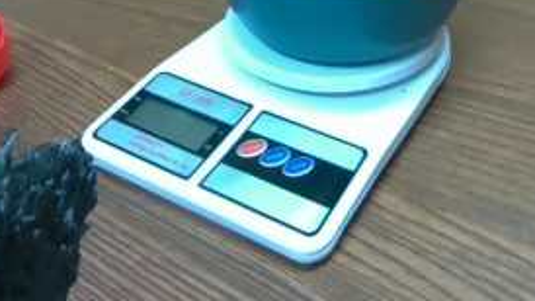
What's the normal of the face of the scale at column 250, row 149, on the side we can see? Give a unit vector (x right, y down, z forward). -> (-0.13, -0.65, -0.75)
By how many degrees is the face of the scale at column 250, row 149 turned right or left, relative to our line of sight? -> Left by 11 deg.
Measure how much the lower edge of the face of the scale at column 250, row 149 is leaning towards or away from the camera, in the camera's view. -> Towards by 41 deg.
